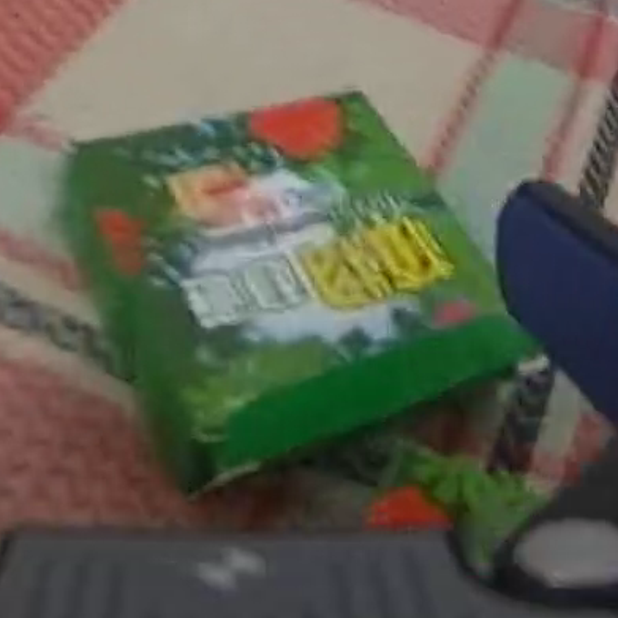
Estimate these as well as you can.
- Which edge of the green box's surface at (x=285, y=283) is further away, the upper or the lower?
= upper
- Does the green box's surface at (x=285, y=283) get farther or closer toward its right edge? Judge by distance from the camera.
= farther
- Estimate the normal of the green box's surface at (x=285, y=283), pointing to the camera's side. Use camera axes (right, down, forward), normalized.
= x=0.20, y=-0.59, z=-0.78
